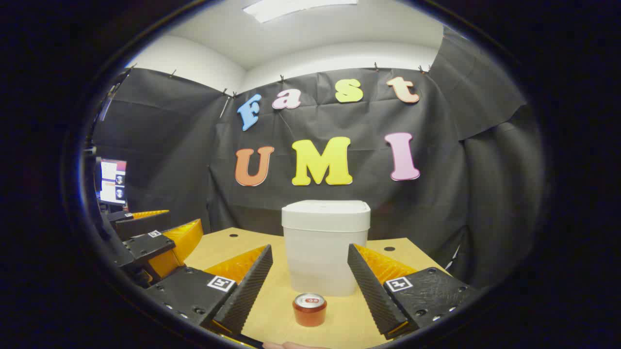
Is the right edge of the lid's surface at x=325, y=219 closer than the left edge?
yes
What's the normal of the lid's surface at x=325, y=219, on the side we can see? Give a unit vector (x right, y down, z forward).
(-0.27, -0.06, -0.96)
